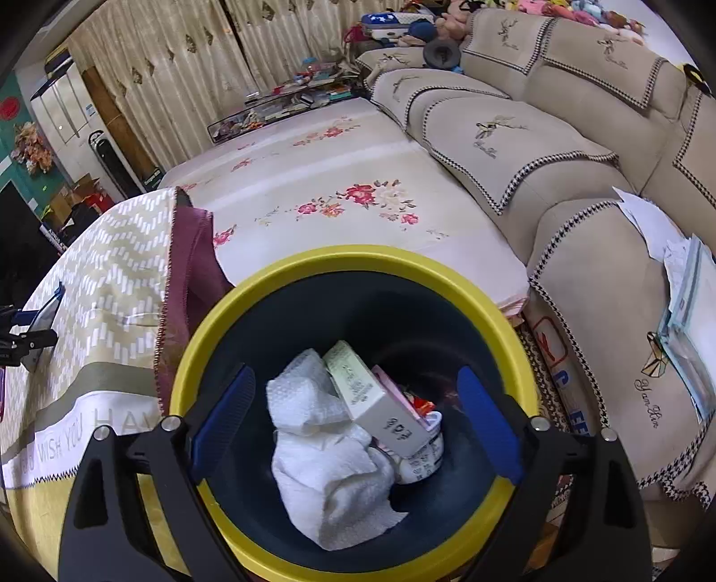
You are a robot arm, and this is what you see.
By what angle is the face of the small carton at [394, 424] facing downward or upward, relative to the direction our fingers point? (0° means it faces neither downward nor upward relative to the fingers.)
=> upward by 3°
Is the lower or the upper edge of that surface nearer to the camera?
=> the upper edge
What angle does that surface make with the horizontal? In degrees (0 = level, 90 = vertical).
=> 53°
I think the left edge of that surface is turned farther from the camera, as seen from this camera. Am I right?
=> no
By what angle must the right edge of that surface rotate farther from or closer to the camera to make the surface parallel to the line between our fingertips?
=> turn it closer to the camera by 17°
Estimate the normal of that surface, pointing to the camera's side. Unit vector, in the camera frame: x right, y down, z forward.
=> x=0.30, y=0.18, z=-0.94
